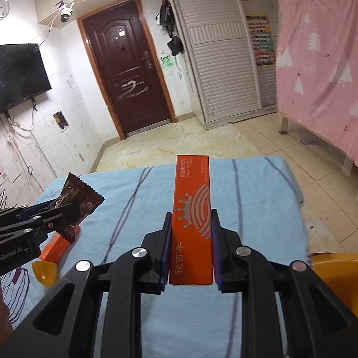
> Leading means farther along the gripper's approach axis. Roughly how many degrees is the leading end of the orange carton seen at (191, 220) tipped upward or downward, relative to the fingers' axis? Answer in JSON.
{"direction": "up", "degrees": 41}
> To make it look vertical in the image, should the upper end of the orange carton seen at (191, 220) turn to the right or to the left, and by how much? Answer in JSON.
{"turn": "left", "degrees": 1}
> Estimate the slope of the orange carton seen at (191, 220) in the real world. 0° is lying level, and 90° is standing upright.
19°.
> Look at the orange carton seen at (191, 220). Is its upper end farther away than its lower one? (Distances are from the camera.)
Yes.
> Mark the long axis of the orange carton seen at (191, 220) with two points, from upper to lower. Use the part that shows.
(191, 155) and (190, 285)
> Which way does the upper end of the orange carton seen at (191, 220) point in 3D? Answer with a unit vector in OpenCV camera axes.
(0.05, -0.85, 0.52)
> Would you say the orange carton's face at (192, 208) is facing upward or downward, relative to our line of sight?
Up.
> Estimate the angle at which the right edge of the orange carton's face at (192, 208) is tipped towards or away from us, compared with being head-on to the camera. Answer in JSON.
{"direction": "none", "degrees": 0}
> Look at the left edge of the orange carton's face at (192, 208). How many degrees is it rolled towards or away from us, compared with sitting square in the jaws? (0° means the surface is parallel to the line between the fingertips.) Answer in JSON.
{"direction": "none", "degrees": 0}
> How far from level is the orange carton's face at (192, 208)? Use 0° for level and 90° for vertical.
23°.
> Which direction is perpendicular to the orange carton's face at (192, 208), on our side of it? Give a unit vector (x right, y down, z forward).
(-0.05, -0.54, -0.84)
